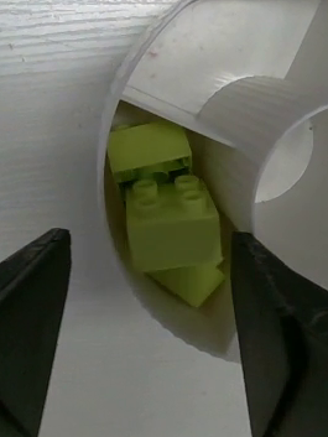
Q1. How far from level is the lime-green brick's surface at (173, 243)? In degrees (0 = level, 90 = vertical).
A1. 6°

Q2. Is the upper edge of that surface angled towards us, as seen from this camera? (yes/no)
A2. Yes

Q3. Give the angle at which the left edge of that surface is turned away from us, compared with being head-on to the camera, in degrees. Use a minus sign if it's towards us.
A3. -3

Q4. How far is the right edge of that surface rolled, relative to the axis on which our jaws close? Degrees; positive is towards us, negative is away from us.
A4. -3

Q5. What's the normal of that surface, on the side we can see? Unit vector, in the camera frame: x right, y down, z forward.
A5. [0.03, 0.39, -0.92]

